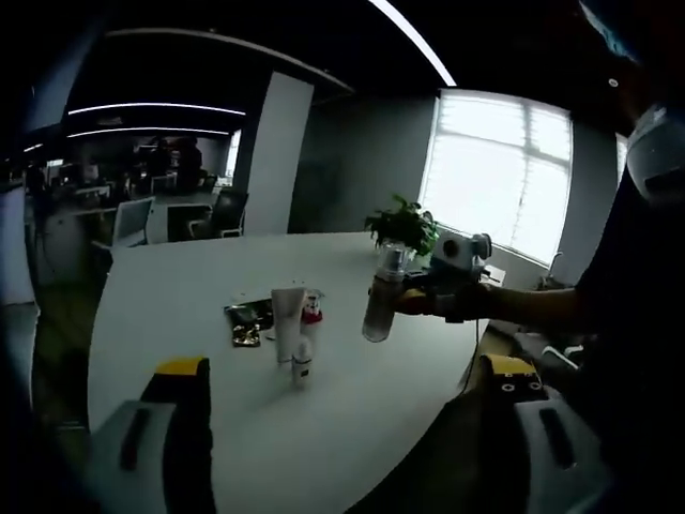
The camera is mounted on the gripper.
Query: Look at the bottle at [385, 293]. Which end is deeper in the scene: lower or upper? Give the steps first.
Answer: Ends: upper [396, 243]; lower [372, 342]
Axis, lower to upper (right, down, forward): x=0.17, y=-0.96, z=-0.20
Result: Lower.
